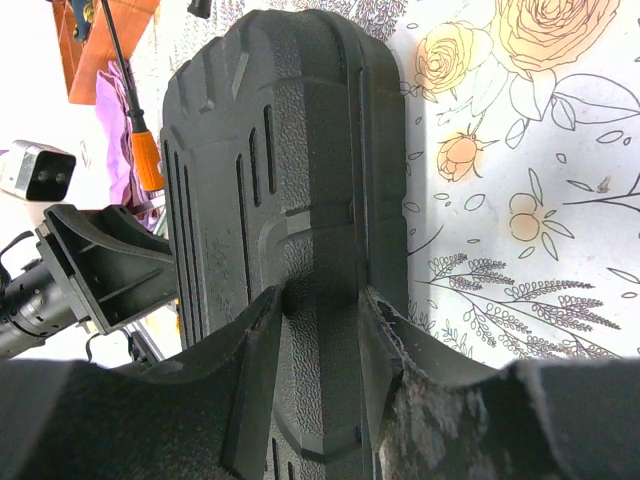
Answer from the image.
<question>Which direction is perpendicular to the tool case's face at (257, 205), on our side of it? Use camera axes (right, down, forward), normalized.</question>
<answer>x=-0.77, y=0.12, z=-0.63</answer>
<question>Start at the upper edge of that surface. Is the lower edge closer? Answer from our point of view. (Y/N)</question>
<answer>N</answer>
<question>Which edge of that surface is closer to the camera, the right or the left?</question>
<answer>The right edge</answer>
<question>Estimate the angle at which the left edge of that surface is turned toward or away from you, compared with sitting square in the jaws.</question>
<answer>Away from me by 49°</answer>
